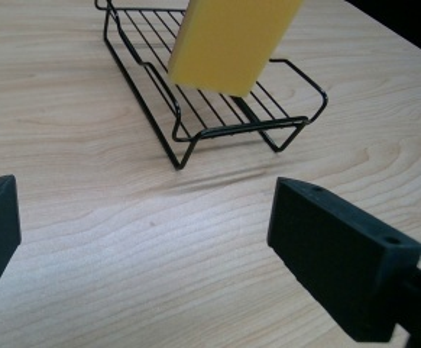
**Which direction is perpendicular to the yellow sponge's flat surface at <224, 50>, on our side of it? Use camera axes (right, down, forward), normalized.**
(0.13, 0.77, -0.63)

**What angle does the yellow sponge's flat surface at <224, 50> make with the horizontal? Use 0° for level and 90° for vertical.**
88°.

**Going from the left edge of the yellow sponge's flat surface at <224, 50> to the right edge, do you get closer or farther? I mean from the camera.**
Farther.

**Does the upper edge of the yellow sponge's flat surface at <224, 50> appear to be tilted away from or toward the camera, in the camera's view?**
Toward.

